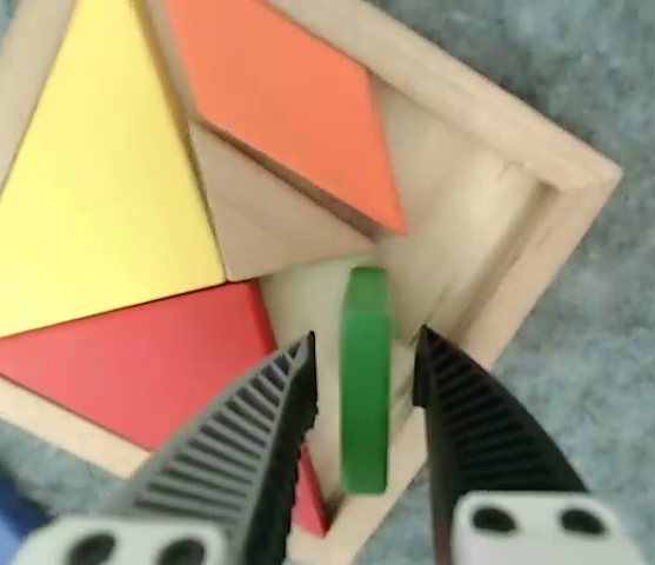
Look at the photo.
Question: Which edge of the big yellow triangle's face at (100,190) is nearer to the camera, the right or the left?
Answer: Right

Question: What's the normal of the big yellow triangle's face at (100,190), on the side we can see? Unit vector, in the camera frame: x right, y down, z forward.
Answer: [-0.10, 0.25, -0.96]

